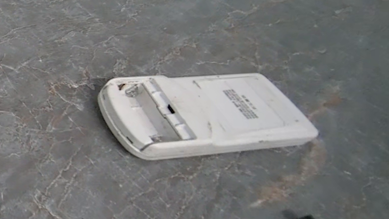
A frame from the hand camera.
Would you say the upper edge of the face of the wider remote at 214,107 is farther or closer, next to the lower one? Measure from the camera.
Farther.
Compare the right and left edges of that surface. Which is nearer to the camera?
Left.
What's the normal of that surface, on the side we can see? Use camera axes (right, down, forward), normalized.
[0.57, -0.59, -0.57]
